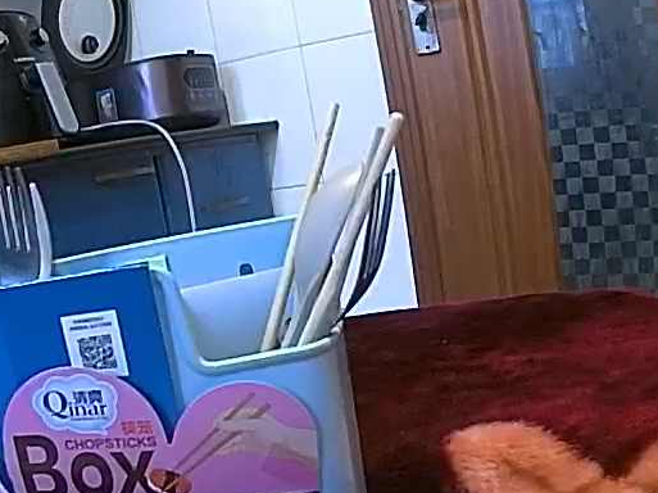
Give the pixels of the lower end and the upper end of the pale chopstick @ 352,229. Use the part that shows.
309,348 and 394,111
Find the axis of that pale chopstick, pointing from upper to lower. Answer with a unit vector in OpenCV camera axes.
x=-0.33, y=0.94, z=0.10
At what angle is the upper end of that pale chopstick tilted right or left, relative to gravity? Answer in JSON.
{"direction": "right", "degrees": 28}
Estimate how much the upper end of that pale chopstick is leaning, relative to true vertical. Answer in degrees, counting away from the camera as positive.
2
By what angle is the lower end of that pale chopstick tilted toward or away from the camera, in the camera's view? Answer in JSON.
{"direction": "away", "degrees": 4}
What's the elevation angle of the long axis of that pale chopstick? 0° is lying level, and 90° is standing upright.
61°.
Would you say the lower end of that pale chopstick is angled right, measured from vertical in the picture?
No.
